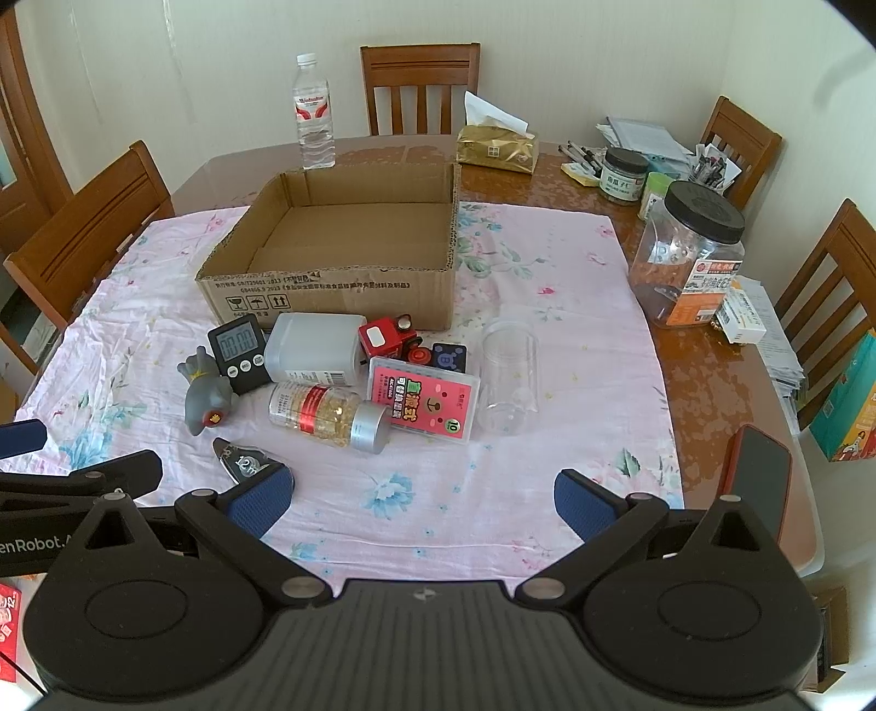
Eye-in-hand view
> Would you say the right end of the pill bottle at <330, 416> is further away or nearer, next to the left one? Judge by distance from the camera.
nearer
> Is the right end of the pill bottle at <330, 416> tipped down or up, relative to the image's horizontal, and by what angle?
16° down
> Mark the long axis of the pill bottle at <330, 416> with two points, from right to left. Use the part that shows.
<390, 433> and <270, 398>
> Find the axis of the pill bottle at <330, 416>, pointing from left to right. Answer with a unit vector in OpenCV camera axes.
x=0.97, y=0.24, z=-0.10
